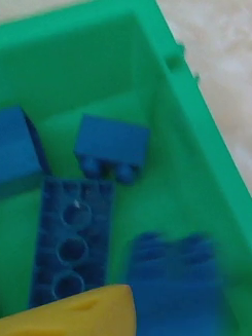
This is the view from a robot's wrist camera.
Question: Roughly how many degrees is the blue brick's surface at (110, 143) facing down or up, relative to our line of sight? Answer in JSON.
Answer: {"direction": "up", "degrees": 15}

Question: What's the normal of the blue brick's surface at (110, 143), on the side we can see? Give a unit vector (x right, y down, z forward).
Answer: [-0.03, -0.20, -0.98]

